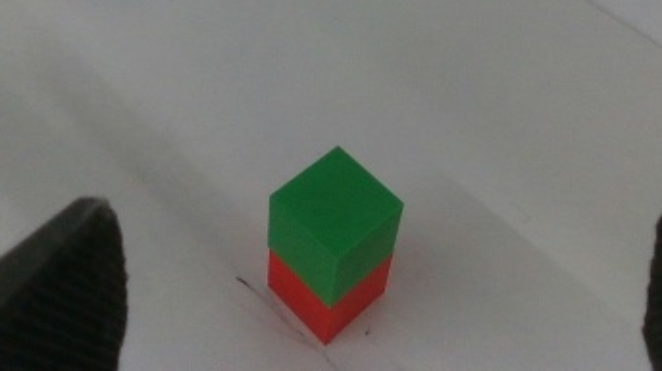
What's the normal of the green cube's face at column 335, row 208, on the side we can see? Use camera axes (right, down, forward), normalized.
(0.11, -0.50, -0.86)
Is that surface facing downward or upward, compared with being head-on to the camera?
up
